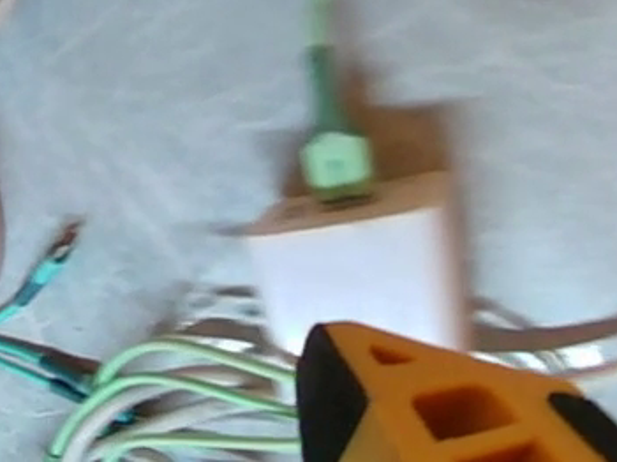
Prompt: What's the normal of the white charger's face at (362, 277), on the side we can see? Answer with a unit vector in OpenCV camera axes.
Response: x=-0.25, y=0.40, z=-0.88

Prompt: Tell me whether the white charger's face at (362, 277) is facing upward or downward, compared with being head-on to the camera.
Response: downward

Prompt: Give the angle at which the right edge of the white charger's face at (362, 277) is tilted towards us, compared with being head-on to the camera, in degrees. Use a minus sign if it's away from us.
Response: 12

